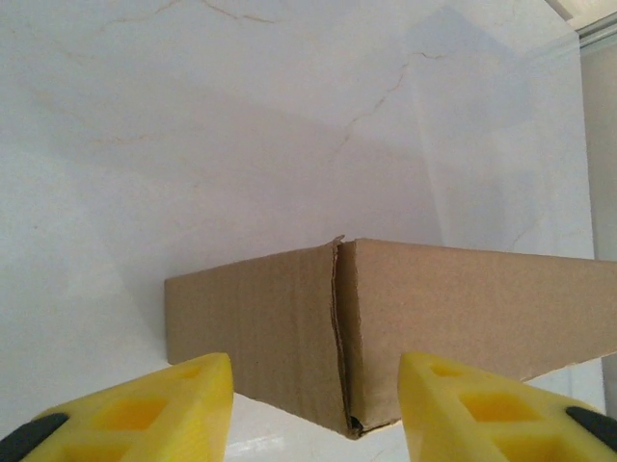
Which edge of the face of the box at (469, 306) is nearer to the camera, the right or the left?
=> Left
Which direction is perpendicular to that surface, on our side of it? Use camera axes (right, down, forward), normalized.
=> [0.61, -0.16, -0.78]
